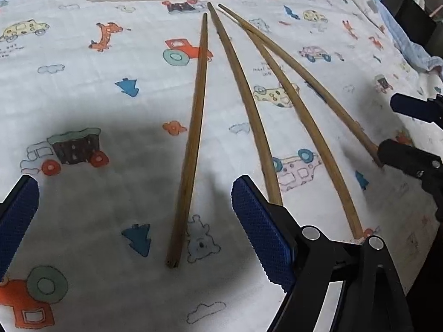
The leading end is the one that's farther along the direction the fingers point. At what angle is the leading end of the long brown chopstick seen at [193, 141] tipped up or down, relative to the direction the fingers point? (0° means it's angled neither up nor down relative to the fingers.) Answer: up by 37 degrees
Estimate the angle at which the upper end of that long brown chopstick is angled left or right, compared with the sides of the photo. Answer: right by 8 degrees
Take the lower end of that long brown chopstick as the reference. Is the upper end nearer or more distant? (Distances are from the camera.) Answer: more distant
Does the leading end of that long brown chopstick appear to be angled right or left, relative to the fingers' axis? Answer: right
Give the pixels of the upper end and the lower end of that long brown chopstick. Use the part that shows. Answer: [206, 13] and [171, 267]
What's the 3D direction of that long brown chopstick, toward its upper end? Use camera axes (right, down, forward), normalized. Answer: x=0.06, y=-0.88, z=0.46
